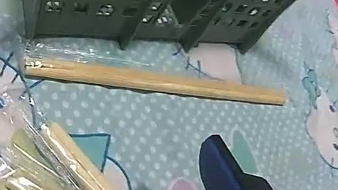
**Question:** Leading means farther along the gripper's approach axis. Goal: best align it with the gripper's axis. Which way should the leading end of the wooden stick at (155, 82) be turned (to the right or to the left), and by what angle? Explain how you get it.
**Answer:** Ends: right (285, 98); left (24, 65)
Axis, left to right (right, down, forward): (0.84, 0.09, 0.54)
Fingers: (-0.23, -0.36, 0.91)
Result: Turn it to the left by 74°.

